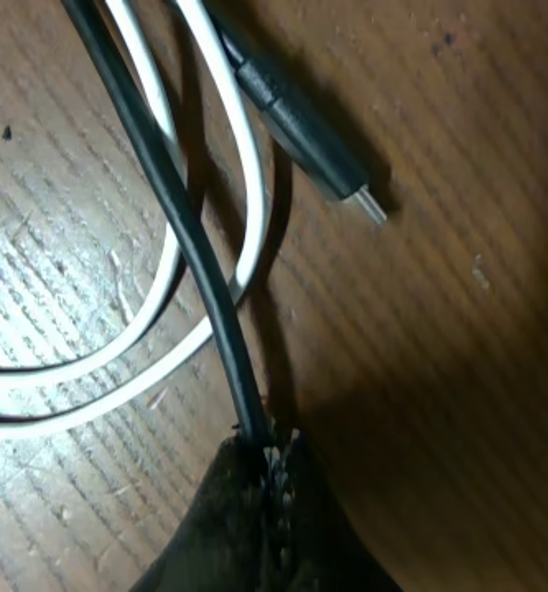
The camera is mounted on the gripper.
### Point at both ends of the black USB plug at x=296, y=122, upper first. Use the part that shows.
x=205, y=10 and x=379, y=225

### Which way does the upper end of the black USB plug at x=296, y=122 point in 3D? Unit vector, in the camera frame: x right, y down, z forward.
x=-0.63, y=-0.77, z=-0.07

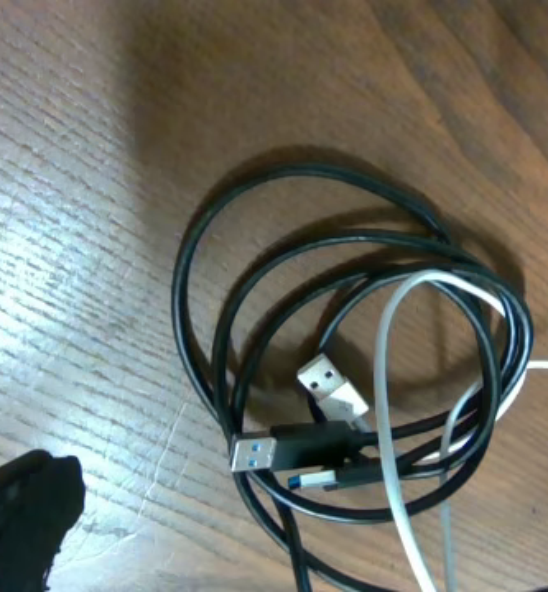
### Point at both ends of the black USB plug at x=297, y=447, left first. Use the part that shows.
x=230, y=454 and x=362, y=440

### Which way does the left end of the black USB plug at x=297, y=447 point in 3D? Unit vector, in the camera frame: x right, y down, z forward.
x=-0.96, y=-0.01, z=-0.30

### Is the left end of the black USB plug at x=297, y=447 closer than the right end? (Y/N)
Y

